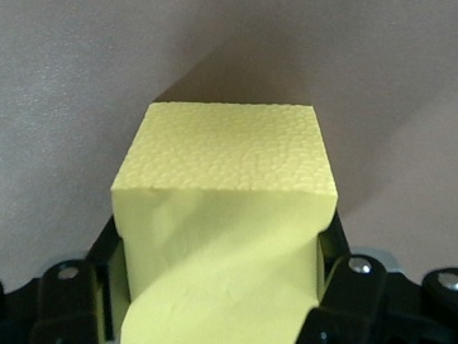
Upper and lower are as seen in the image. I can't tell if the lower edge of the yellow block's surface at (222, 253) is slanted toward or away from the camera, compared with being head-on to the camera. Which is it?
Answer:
away
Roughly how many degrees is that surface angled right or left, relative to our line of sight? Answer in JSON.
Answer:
{"direction": "left", "degrees": 2}
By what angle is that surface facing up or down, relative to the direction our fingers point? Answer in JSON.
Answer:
{"direction": "down", "degrees": 6}
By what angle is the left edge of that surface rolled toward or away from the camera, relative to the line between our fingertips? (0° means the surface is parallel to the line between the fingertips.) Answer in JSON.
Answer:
{"direction": "toward", "degrees": 2}
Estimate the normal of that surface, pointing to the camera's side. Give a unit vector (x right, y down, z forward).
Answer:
(-0.01, 0.46, -0.89)
